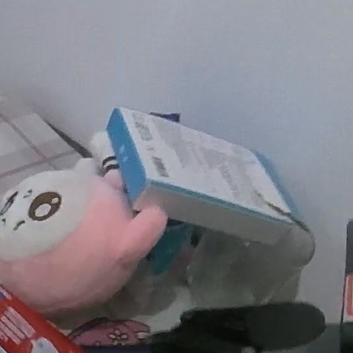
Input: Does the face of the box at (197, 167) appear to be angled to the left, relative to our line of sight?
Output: no
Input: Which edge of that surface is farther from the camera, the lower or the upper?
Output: upper
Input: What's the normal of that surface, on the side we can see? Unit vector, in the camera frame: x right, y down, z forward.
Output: x=0.49, y=-0.72, z=-0.50
